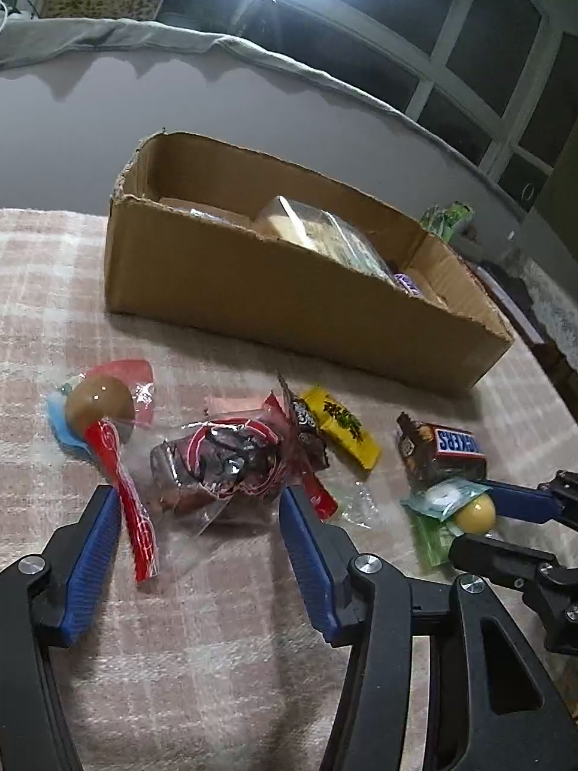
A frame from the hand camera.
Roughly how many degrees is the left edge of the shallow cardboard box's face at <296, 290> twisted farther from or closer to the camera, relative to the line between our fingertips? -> Farther by 4°
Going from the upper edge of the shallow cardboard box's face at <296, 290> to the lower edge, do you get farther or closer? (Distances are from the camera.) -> Farther
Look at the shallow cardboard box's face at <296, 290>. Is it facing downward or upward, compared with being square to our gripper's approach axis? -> Down
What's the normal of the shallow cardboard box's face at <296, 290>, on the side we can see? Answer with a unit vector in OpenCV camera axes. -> [0.06, 0.81, -0.58]
